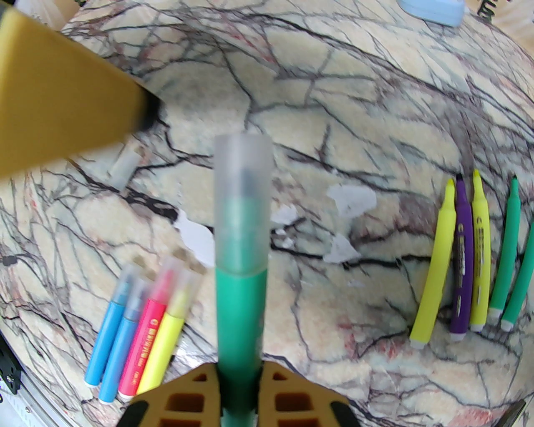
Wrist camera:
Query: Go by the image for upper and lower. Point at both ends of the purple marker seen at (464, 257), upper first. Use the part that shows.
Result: (458, 174) and (457, 341)
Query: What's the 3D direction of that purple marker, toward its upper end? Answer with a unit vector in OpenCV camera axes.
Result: x=0.08, y=-0.97, z=0.23
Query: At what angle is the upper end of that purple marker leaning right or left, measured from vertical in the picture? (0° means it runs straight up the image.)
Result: 0 deg
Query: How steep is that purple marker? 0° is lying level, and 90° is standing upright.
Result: 1 deg
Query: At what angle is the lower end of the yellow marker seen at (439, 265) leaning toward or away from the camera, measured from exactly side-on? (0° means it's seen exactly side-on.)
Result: toward the camera by 8 deg
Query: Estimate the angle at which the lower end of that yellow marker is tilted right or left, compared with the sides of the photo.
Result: left by 12 deg
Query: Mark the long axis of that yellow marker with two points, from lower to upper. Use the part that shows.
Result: (415, 348) and (450, 179)
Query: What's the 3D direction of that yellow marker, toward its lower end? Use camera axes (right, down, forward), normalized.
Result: x=-0.27, y=0.95, z=-0.15
